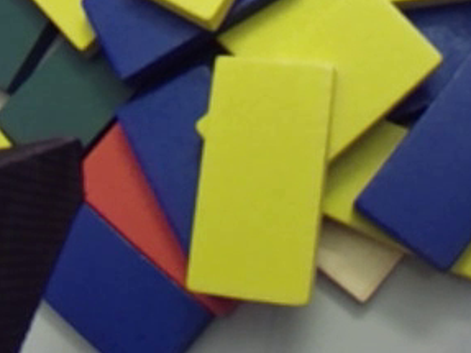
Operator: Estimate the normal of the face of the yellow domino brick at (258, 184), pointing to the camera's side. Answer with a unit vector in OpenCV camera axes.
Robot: x=-0.19, y=-0.09, z=-0.98
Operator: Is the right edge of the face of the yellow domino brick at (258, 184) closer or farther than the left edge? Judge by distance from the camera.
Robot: closer
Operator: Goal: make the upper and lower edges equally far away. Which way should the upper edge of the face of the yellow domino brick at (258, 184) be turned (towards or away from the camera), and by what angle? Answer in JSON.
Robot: {"turn": "towards", "degrees": 4}
